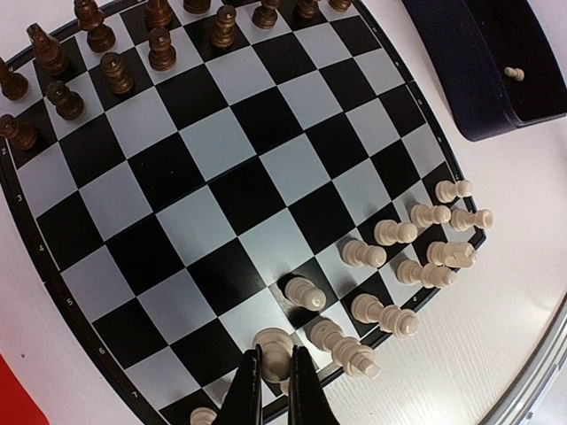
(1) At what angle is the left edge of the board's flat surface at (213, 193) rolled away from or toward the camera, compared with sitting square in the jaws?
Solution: 15 degrees toward
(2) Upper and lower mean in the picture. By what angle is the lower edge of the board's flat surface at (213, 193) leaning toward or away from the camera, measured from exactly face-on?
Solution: 6 degrees toward
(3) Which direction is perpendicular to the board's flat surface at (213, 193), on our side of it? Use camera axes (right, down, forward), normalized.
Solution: (0.28, -0.05, -0.96)
